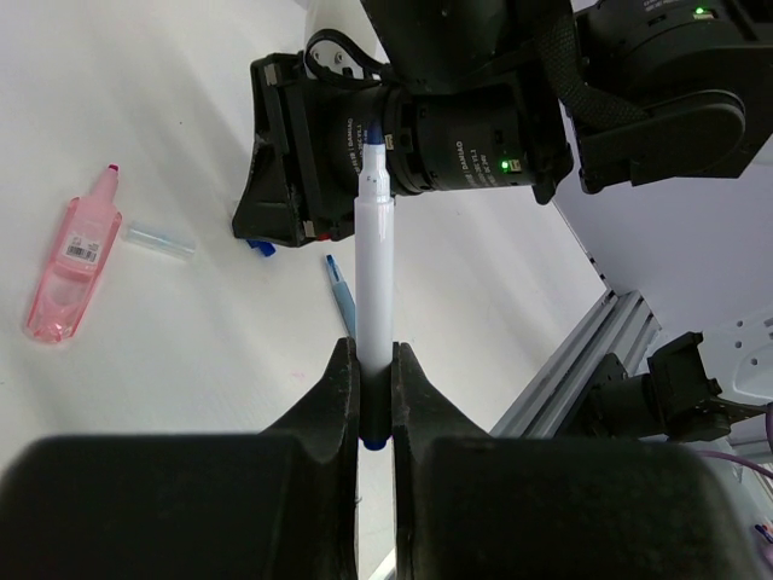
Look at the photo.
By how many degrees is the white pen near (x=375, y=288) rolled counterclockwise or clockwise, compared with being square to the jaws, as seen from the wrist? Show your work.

Ends: upper (x=374, y=125); lower (x=375, y=450)
Axis, lower to upper (right, down, forward): [0.01, -0.96, -0.30]
Fingers: [0.01, -0.76, 0.66]
Result: 0°.

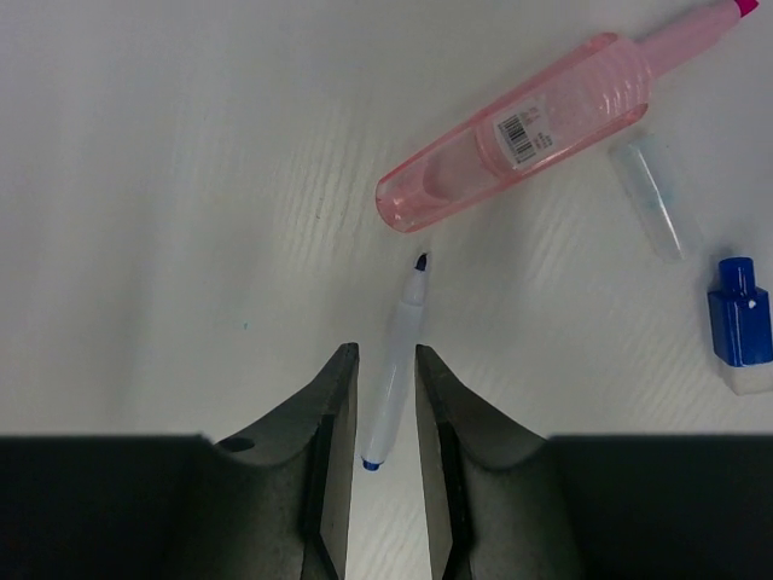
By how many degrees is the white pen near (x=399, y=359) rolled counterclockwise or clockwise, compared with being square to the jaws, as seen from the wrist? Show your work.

Ends: upper (x=423, y=253); lower (x=374, y=471)
Axis, lower to upper (right, down, forward): [0.19, -0.93, -0.32]
Fingers: [0.00, -0.76, 0.65]
Result: 13° clockwise.

